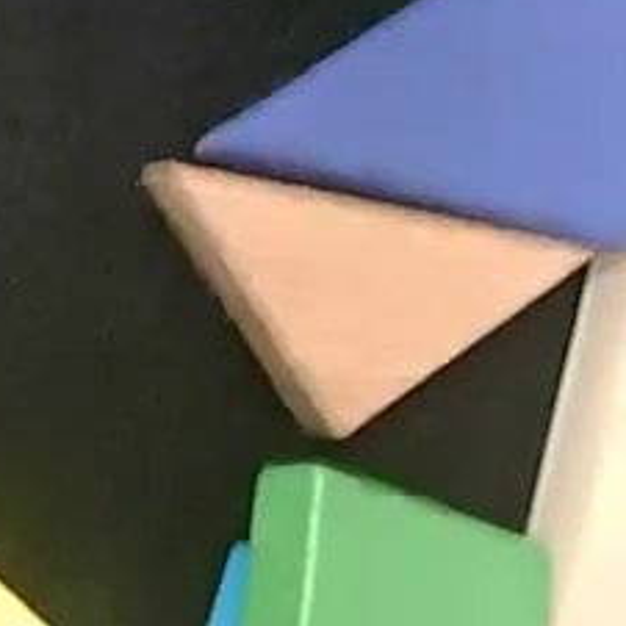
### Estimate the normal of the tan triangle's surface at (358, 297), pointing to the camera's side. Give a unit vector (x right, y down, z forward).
x=0.47, y=0.00, z=-0.88

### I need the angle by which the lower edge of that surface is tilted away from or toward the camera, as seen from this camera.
toward by 1 deg

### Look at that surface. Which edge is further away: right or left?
right

